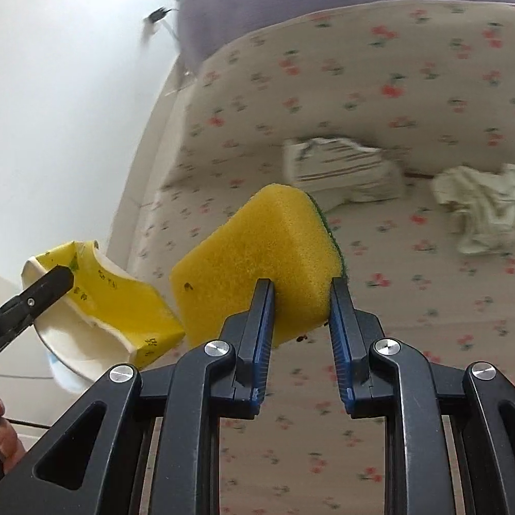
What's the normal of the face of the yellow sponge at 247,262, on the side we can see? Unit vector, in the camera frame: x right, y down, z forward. [-0.65, 0.02, -0.76]
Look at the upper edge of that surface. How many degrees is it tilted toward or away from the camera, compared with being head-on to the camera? 2° toward the camera
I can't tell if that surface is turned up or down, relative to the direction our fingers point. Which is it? Up
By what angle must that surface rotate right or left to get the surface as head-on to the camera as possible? Turn it 42° right
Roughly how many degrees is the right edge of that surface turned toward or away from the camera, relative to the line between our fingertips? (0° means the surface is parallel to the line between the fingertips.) 33° toward the camera
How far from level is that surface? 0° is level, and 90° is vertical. 26°
